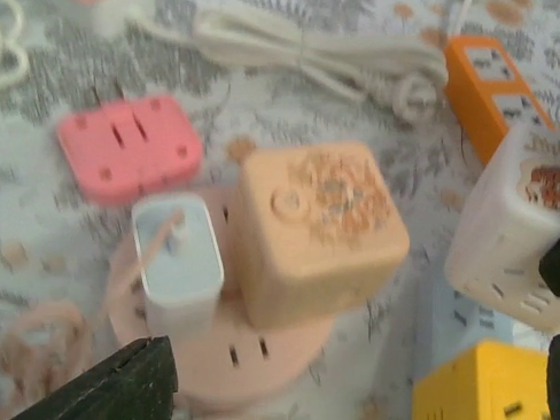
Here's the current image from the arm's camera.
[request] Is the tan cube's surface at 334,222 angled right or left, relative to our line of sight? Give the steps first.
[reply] Normal (right, down, forward): [0.19, -0.51, -0.84]
Result: Right
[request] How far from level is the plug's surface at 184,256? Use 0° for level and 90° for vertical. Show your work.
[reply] Normal (right, down, forward): [0.18, -0.51, -0.84]
Up: [0.17, -0.52, -0.84]
Result: 1°
